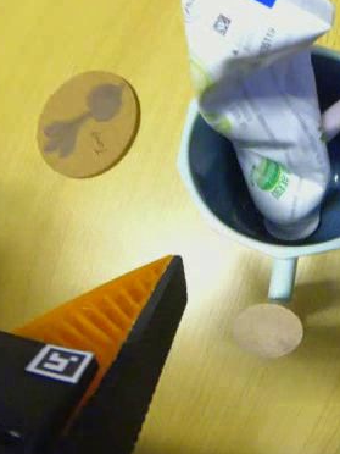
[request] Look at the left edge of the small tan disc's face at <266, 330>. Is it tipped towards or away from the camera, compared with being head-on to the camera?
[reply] Away.
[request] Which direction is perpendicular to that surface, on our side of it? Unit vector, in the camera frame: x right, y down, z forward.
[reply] (-0.38, -0.06, -0.92)
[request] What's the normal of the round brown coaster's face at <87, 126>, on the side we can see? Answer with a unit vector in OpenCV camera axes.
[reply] (-0.38, -0.05, -0.92)
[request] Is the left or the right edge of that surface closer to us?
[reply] Right.
